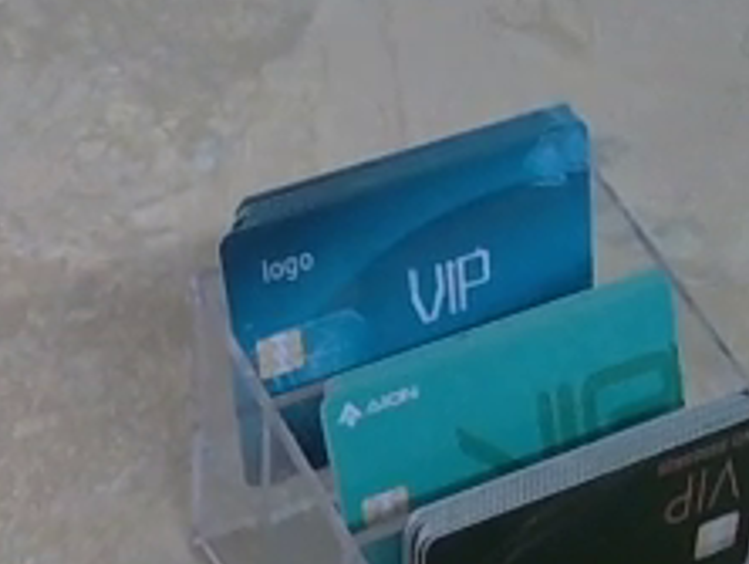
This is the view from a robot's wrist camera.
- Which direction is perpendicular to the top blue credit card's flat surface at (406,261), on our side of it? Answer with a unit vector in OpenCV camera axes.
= x=0.57, y=0.10, z=-0.81
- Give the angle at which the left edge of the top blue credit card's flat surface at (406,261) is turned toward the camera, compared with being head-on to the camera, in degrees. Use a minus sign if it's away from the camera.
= 36
